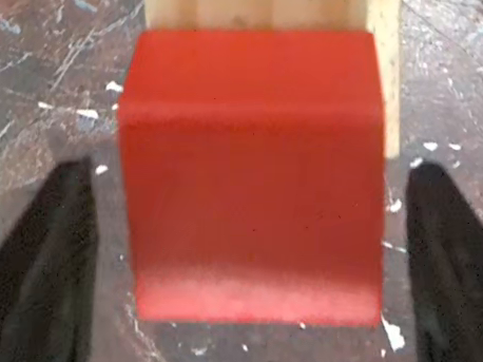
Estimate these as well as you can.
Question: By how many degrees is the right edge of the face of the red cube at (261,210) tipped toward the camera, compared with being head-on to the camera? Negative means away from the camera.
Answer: 5

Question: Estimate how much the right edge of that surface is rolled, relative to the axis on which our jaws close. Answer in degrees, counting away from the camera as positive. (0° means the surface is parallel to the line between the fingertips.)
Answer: -4

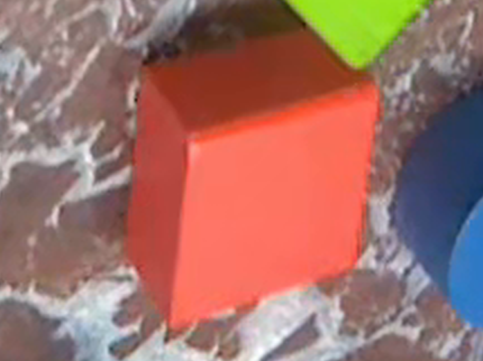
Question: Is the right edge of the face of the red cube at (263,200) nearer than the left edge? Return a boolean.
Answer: false

